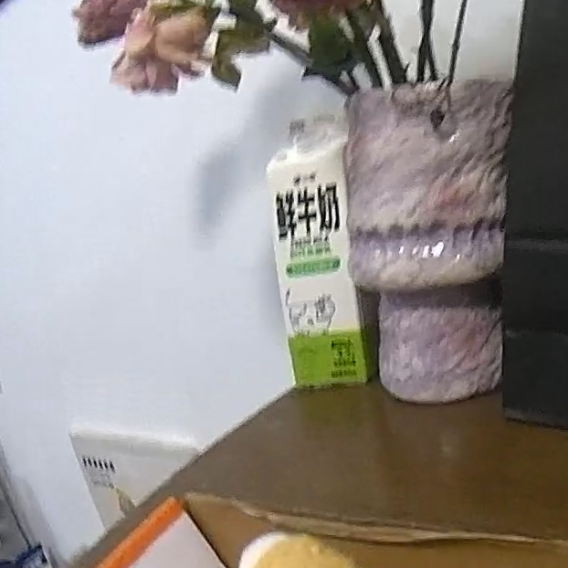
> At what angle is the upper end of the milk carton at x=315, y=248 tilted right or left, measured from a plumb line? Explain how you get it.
Ends: upper x=308, y=106; lower x=334, y=390
Axis, lower to upper (right, down, forward): x=-0.19, y=-0.97, z=-0.15
Up: x=-0.20, y=-0.96, z=-0.18
Result: right by 1 degree
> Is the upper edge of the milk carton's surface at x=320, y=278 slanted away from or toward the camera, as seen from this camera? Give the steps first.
Normal (right, down, forward): x=-0.49, y=0.24, z=-0.84
Result: toward
